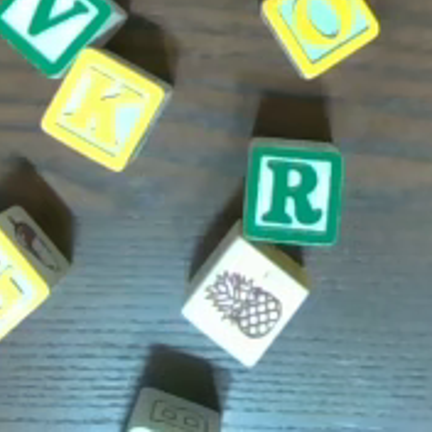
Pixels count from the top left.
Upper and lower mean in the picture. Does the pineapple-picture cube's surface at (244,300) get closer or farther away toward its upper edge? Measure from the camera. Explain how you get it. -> Normal (right, down, forward): [-0.04, 0.19, -0.98]
Result: Closer.
